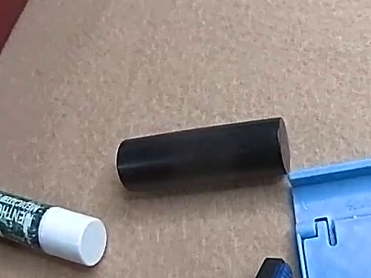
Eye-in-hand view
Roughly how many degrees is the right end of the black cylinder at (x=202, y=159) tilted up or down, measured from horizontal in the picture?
9° up
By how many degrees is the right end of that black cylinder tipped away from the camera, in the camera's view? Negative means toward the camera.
-21
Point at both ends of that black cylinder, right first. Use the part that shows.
(x=289, y=146) and (x=117, y=172)
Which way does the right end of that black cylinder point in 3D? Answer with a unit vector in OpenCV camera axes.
[0.92, -0.15, -0.37]
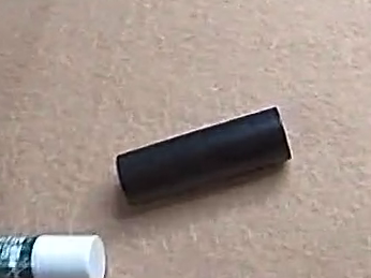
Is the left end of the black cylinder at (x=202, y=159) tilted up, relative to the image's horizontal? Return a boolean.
False
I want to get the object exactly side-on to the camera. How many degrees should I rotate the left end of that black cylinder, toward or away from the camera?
Turn it 6° toward the camera
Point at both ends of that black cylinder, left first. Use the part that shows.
(x=119, y=183) and (x=285, y=134)
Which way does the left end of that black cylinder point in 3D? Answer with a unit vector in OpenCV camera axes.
[-0.95, 0.28, 0.12]
